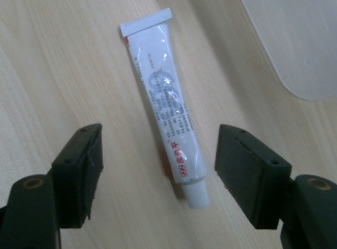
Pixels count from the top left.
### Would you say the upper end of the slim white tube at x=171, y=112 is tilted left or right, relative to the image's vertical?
left

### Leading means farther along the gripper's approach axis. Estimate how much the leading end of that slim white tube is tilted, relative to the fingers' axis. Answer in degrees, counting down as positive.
-63

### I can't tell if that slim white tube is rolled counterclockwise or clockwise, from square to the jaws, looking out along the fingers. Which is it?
counterclockwise

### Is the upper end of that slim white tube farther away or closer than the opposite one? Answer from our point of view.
farther away

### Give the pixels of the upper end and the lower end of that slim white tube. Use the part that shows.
x=141, y=17 and x=201, y=208

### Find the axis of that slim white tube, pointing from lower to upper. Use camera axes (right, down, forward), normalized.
[-0.29, -0.95, 0.12]

